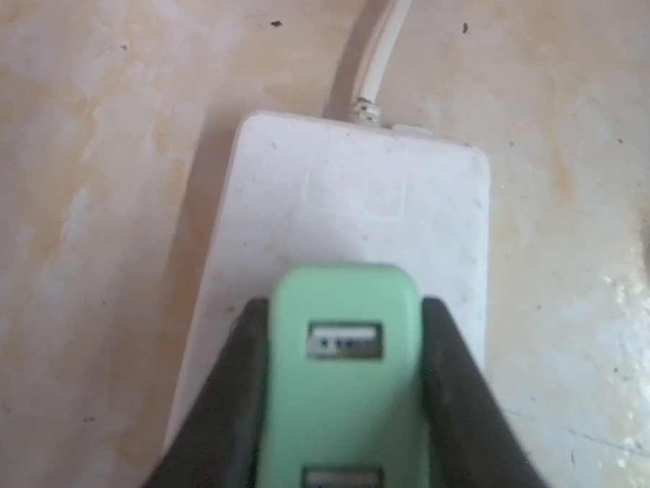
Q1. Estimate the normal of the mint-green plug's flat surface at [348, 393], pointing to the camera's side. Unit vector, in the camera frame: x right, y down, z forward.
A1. (-0.09, -0.01, -1.00)

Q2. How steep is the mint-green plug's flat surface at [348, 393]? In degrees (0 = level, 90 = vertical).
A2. 4°

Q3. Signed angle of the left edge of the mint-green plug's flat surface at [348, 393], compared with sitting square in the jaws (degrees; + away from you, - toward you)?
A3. 4

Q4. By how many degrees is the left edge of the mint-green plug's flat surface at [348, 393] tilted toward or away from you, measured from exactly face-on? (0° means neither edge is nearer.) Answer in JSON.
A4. {"direction": "away", "degrees": 3}

